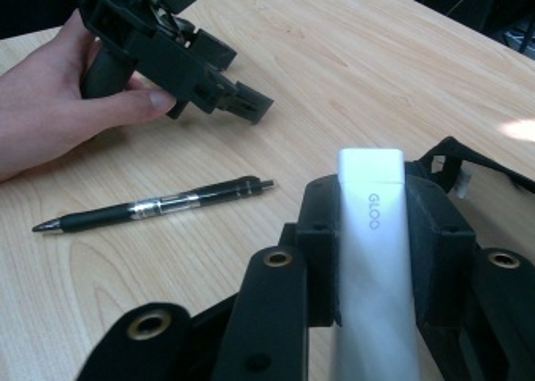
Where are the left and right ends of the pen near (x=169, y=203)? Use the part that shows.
(x=32, y=232) and (x=273, y=181)
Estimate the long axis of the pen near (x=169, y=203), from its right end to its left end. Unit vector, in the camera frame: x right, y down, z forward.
(-0.97, 0.21, -0.09)
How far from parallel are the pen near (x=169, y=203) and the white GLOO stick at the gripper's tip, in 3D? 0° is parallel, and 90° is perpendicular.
72°.
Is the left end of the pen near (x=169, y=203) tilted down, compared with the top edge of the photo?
Yes.
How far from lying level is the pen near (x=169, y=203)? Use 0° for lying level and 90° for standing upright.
0°.
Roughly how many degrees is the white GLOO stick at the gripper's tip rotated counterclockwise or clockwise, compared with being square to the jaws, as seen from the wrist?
0°.
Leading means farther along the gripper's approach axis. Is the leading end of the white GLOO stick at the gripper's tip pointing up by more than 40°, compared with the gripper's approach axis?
Yes.
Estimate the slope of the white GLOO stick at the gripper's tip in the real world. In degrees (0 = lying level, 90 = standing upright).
18°.
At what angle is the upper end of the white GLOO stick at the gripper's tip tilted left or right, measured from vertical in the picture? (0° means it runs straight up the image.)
Left by 2°.
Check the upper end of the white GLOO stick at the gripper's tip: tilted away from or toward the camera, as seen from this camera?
Away.
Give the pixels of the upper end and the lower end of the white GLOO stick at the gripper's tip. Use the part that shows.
(x=371, y=148) and (x=379, y=380)
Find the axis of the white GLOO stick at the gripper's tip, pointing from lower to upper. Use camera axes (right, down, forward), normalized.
(0.08, -0.93, 0.35)
